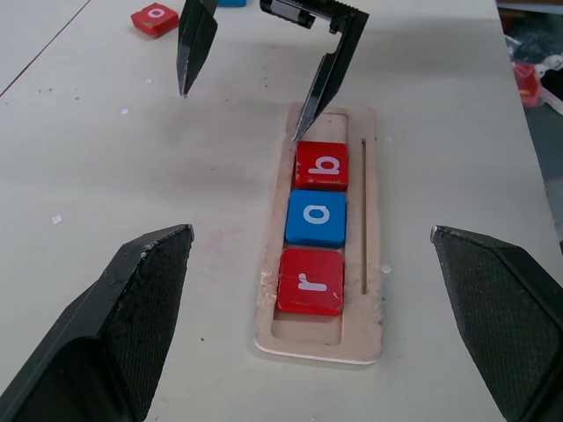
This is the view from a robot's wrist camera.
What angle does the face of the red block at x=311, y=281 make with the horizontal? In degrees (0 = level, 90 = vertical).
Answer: 1°
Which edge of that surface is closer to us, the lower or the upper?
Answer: the lower edge
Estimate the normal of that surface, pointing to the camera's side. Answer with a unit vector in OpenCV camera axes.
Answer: (-0.01, -0.53, -0.85)
